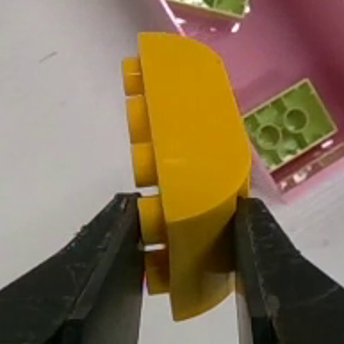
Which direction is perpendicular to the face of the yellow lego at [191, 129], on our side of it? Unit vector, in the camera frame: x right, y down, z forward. (0.01, -0.69, -0.72)
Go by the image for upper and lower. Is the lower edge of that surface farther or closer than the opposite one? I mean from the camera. closer
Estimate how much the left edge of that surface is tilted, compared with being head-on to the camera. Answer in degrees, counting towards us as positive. 3
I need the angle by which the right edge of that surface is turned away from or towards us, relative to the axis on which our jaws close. 4 degrees away from us
